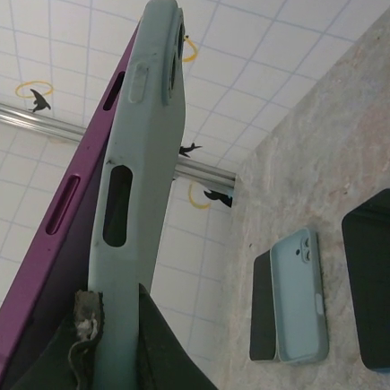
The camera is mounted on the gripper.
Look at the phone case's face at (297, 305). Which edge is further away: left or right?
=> Left
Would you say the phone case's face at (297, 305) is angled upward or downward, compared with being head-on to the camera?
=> Up
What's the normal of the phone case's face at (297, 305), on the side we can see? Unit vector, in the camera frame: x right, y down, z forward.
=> x=-0.93, y=-0.28, z=-0.25
